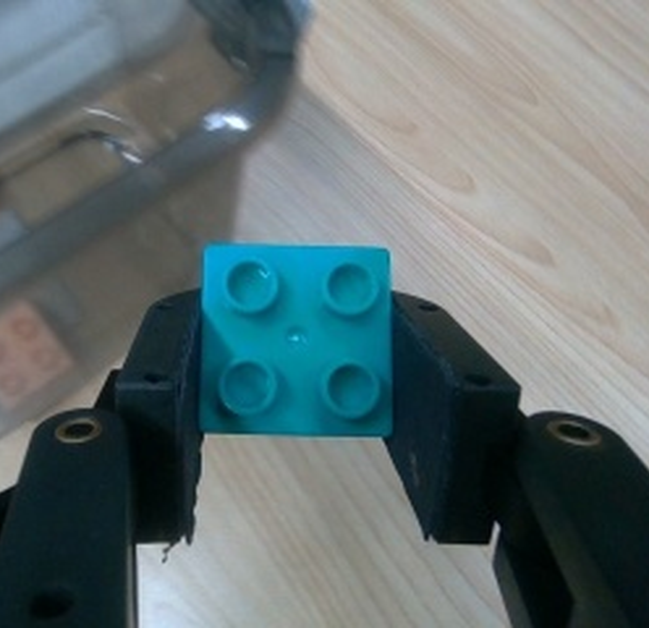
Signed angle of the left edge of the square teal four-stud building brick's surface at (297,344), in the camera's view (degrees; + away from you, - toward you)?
-5
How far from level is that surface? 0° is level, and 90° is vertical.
14 degrees
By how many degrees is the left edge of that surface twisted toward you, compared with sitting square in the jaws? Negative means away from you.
-2
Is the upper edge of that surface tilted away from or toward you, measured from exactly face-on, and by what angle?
4 degrees away from me
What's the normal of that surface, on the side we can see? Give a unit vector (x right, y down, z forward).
(0.13, -0.11, -0.98)
